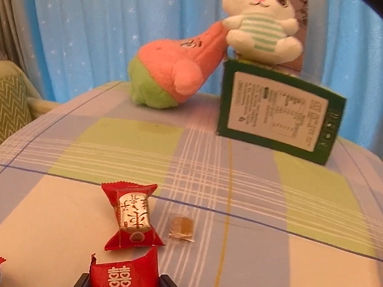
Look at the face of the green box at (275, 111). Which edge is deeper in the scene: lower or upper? the lower edge
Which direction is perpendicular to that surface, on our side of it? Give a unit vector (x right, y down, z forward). [-0.15, 0.40, -0.90]
